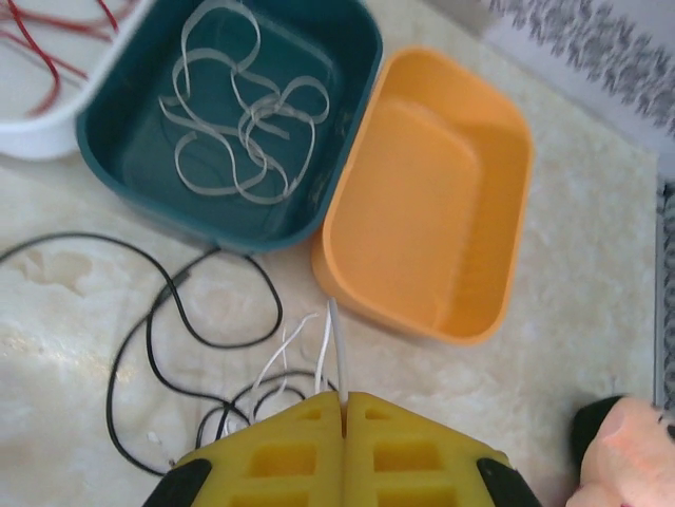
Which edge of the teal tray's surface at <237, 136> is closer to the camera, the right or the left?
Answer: Left
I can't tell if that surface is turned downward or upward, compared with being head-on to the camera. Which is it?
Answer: Up
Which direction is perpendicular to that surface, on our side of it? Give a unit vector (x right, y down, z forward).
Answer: x=0.37, y=-0.24, z=-0.90
